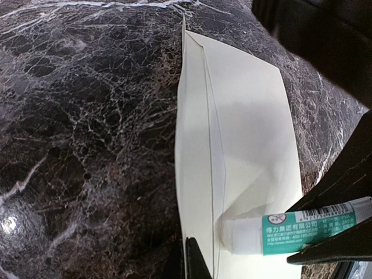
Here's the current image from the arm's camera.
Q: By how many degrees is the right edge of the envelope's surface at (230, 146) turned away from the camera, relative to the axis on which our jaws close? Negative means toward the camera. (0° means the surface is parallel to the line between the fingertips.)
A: 24
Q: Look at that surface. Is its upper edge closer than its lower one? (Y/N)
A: N
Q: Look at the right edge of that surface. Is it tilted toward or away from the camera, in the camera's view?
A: away
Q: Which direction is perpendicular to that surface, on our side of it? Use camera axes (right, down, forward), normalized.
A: [0.41, -0.30, -0.86]
